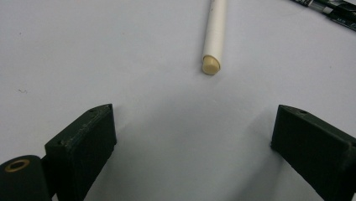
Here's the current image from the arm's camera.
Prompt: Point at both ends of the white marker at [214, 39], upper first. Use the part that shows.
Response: [219, 0] and [210, 74]

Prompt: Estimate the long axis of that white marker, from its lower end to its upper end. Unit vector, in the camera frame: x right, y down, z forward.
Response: x=0.18, y=-0.87, z=0.45

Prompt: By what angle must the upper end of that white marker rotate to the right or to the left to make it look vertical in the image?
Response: turn it left by 7 deg

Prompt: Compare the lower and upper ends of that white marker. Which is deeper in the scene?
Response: upper

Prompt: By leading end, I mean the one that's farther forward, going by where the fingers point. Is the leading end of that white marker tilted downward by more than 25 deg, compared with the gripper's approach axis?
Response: no

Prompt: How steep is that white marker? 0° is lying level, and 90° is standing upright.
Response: 2 deg

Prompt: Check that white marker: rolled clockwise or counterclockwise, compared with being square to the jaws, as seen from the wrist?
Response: CW

